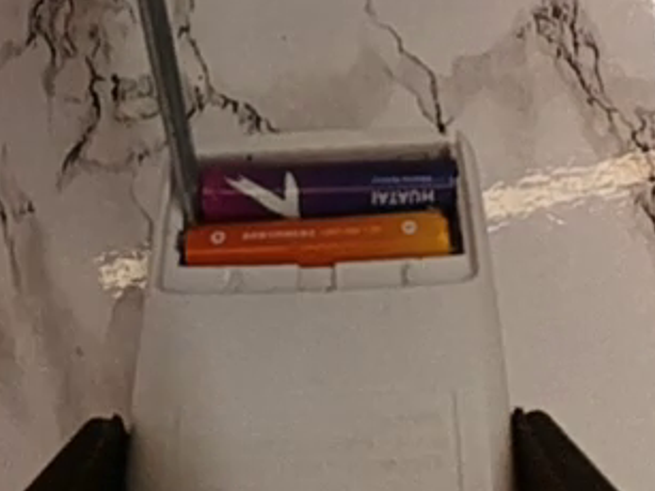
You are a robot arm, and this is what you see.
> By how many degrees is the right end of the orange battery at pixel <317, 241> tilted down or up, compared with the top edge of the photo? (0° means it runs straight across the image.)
Up by 3 degrees.
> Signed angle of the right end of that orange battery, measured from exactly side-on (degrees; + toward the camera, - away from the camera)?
6
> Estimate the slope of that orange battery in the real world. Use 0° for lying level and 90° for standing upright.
5 degrees.
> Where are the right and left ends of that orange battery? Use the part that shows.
<450, 231> and <183, 246>
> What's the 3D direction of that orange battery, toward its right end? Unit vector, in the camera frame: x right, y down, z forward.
x=1.00, y=-0.06, z=-0.08
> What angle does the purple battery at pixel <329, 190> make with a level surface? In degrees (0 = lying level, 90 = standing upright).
7 degrees.
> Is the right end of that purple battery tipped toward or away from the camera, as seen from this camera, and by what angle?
Toward the camera by 3 degrees.
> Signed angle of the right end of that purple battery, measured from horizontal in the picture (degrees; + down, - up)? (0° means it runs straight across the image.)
-3
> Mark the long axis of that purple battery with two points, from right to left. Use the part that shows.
<458, 182> and <200, 195>
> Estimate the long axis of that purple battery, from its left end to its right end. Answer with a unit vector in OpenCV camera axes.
x=1.00, y=-0.04, z=-0.06
